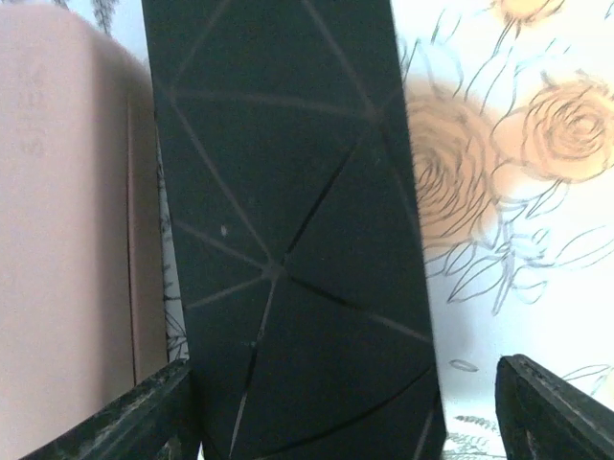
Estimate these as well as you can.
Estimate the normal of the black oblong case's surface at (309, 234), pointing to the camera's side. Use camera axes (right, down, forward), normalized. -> [-0.18, 0.05, -0.98]
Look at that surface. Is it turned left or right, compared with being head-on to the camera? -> left
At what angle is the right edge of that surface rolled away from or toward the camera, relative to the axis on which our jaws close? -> toward by 5°
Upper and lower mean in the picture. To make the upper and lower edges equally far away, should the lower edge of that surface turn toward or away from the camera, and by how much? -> turn it toward the camera by 3°
